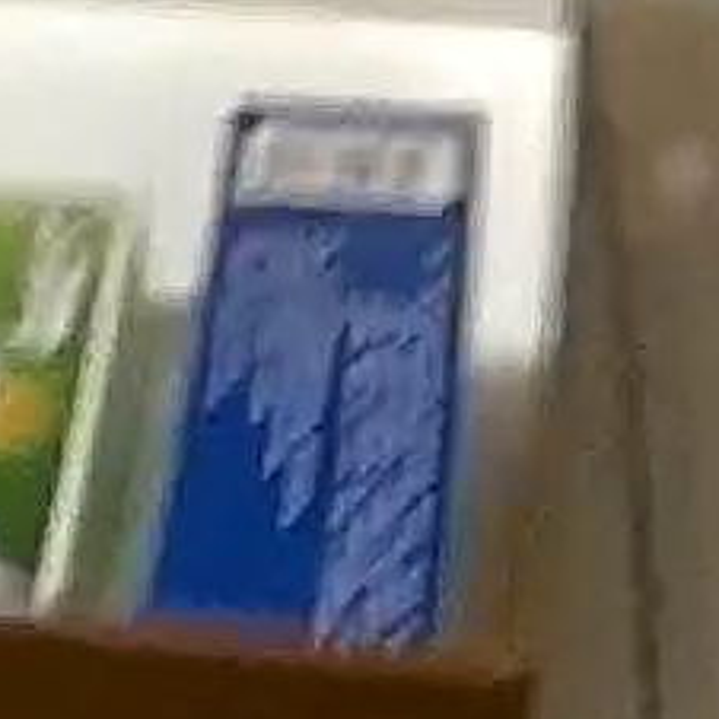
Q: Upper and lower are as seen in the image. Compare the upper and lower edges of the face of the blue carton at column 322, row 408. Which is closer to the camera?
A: lower
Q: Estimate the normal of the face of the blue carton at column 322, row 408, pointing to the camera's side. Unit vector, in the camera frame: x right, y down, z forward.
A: (0.02, -0.69, -0.72)
